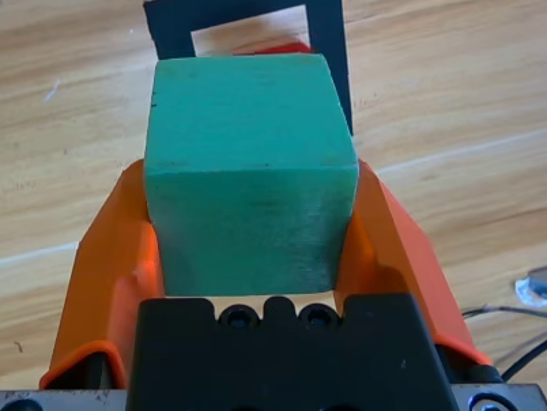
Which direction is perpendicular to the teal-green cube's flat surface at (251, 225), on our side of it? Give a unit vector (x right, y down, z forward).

(0.11, 0.67, -0.74)

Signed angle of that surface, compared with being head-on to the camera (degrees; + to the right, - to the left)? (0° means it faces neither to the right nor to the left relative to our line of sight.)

6

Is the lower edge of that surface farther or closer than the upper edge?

Farther

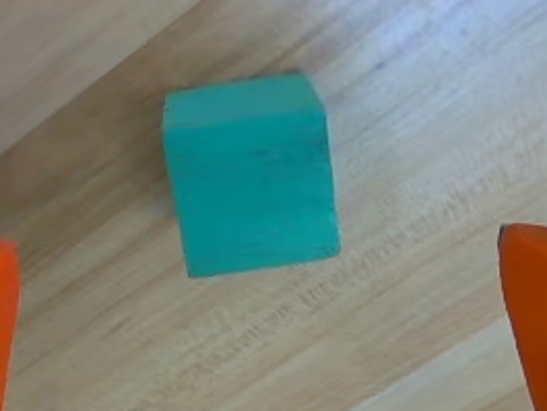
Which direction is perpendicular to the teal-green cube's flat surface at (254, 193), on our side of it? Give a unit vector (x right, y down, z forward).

(0.09, 0.35, -0.93)

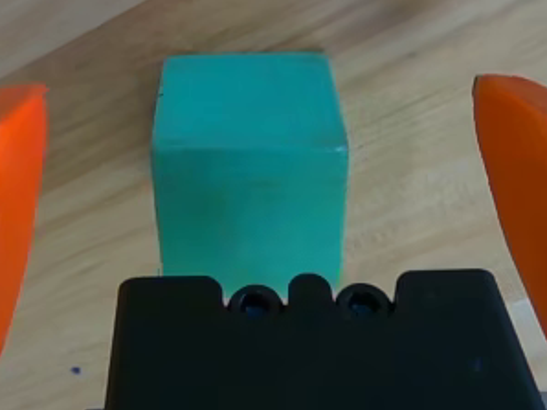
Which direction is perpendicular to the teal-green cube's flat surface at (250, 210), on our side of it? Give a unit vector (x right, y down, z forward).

(0.04, 0.61, -0.79)

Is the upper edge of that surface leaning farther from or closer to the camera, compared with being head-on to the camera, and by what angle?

Closer to the camera by 38°

